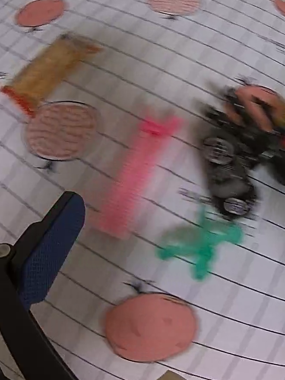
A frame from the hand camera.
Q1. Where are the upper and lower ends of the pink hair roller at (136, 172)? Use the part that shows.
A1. (164, 109) and (109, 235)

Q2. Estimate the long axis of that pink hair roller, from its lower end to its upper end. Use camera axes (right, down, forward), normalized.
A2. x=0.38, y=-0.91, z=0.19

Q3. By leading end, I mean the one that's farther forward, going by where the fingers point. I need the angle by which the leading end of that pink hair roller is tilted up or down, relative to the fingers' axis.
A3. 44 degrees up

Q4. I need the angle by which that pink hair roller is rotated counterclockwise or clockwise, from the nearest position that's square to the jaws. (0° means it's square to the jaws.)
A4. 25 degrees clockwise

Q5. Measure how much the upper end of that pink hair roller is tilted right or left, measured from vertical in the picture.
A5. 23 degrees right

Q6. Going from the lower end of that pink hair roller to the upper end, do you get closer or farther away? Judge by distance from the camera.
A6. farther away

